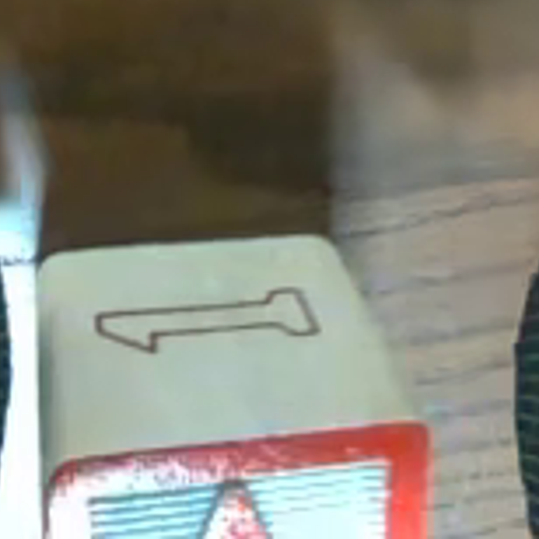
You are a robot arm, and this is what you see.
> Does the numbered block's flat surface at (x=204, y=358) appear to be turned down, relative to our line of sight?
no
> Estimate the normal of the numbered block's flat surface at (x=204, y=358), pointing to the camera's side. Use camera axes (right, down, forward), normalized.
(0.05, -0.87, -0.50)
